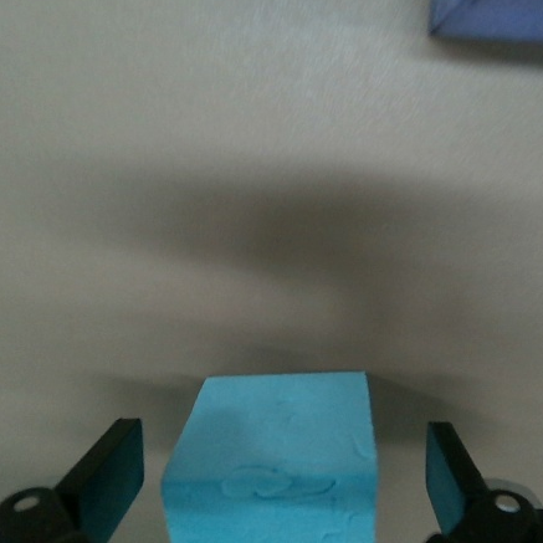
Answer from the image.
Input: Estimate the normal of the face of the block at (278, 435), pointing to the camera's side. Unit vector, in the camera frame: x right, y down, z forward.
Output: (-0.07, -0.96, -0.28)
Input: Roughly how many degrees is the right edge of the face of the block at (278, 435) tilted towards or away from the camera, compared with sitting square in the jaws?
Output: 2° towards
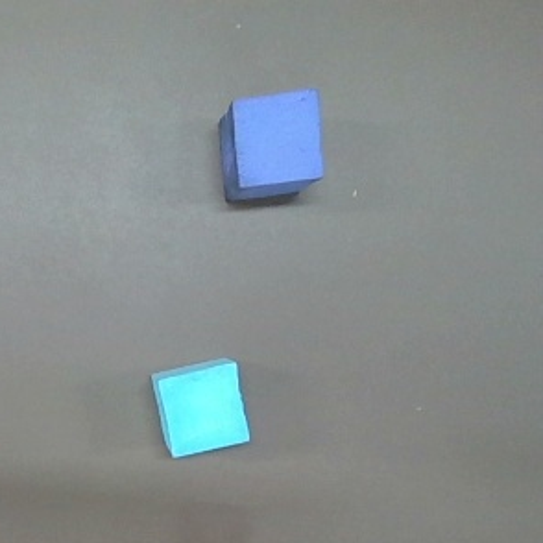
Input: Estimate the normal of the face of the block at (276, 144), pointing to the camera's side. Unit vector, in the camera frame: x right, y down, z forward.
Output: (0.15, -0.01, -0.99)
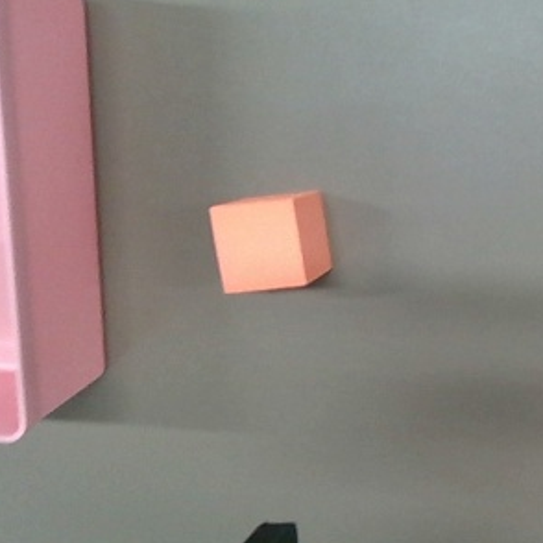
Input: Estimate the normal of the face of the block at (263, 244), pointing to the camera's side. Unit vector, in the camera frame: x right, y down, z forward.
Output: (-0.33, 0.19, -0.93)
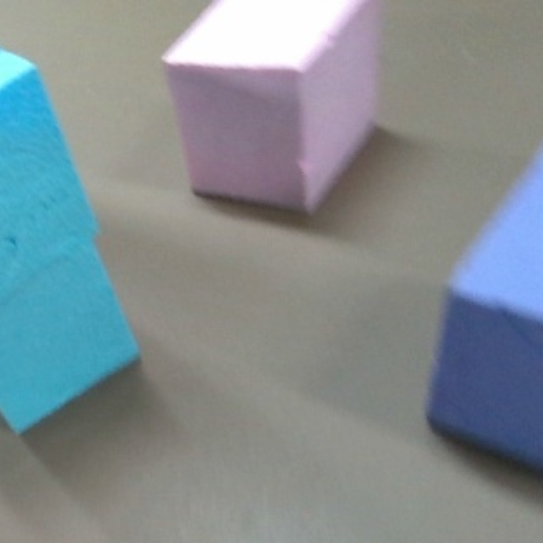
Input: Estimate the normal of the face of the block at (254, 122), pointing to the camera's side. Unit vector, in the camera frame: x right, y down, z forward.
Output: (-0.48, 0.65, -0.59)
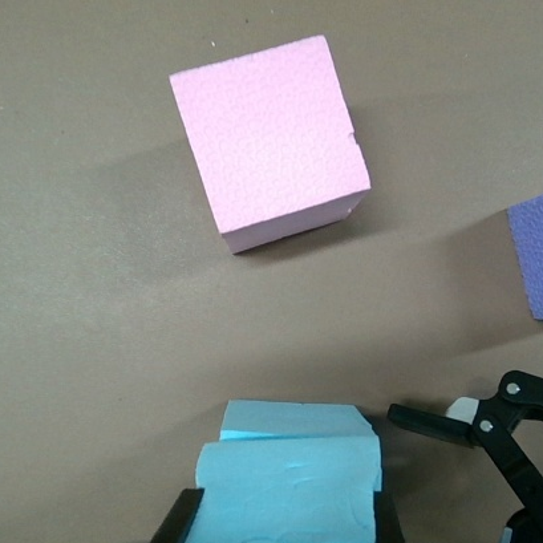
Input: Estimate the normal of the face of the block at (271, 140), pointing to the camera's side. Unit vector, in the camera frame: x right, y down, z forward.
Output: (0.01, -0.07, -1.00)
